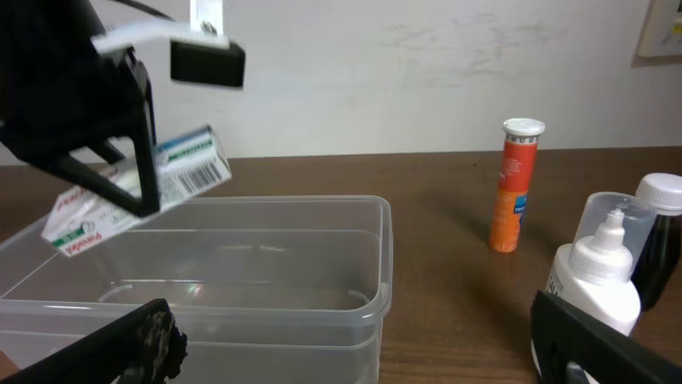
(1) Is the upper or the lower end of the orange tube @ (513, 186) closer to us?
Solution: upper
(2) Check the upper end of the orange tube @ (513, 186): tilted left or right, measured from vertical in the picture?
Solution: right
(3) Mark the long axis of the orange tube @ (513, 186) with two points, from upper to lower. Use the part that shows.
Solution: (527, 119) and (499, 251)
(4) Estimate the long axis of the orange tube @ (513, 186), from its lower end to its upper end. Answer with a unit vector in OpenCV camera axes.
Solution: [-0.09, -0.84, -0.54]
